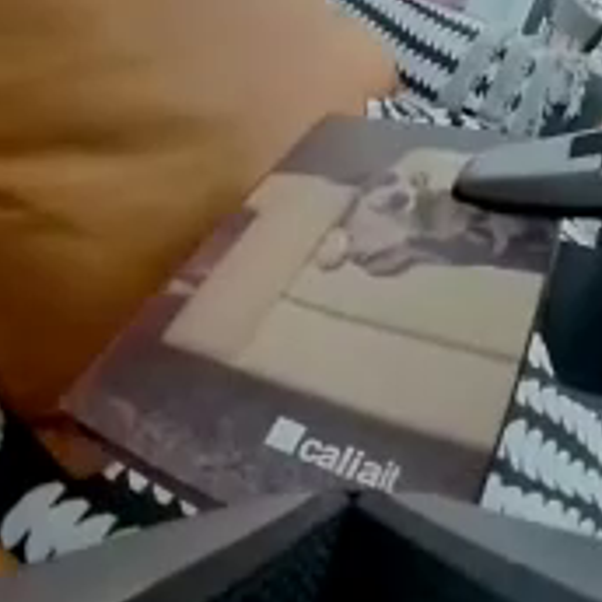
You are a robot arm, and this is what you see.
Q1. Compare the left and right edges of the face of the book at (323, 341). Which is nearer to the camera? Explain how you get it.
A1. Normal (right, down, forward): x=-0.21, y=-0.59, z=-0.78
Result: right

